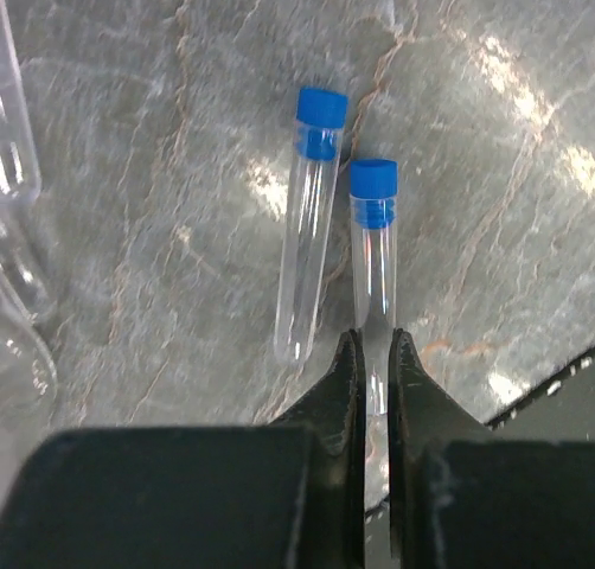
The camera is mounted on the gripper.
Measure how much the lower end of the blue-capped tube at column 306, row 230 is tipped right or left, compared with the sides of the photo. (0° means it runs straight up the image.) Left by 7°.
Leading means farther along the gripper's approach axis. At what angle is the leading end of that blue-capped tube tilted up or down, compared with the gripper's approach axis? Up by 70°.
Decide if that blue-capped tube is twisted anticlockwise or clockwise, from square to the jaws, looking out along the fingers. Clockwise.
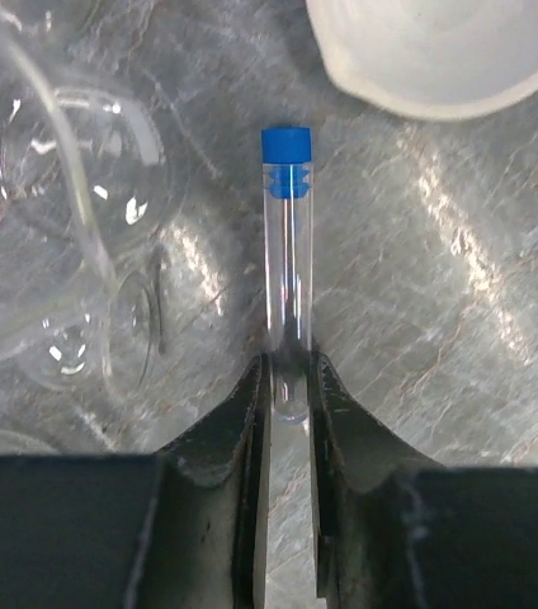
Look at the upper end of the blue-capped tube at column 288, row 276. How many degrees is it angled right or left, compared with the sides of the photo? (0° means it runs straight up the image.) Left by 1°.
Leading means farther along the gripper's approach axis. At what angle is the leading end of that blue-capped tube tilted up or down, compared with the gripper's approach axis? Up by 61°.
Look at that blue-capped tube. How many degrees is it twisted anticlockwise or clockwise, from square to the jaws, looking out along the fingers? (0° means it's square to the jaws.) 0°.
